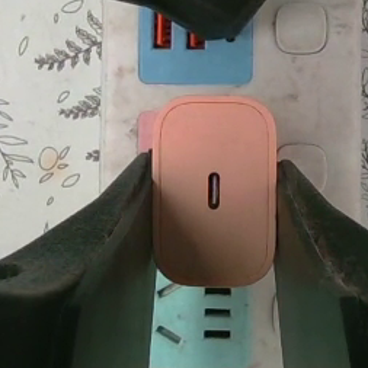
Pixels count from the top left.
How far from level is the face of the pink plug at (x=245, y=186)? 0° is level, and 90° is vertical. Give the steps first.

Normal (right, down, forward): [-0.10, 0.11, -0.99]
Up: [-0.09, 0.11, -0.99]
Result: 1°

